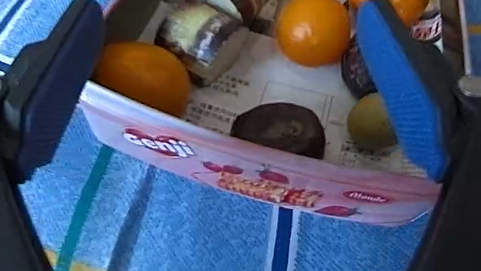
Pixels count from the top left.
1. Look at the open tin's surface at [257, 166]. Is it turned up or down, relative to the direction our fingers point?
Down
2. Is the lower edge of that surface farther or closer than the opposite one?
Farther
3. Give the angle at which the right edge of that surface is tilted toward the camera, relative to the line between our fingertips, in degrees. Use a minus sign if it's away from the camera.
19
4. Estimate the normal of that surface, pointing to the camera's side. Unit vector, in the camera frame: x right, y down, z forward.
(-0.30, 0.83, -0.47)
